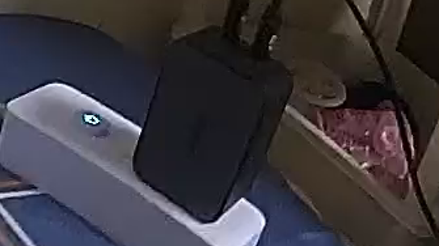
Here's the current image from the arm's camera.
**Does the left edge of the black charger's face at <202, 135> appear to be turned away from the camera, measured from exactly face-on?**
Yep.

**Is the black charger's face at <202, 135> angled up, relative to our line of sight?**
Nope.

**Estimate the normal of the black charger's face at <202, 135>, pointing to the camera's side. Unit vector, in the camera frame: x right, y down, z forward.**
[-0.31, 0.26, -0.92]

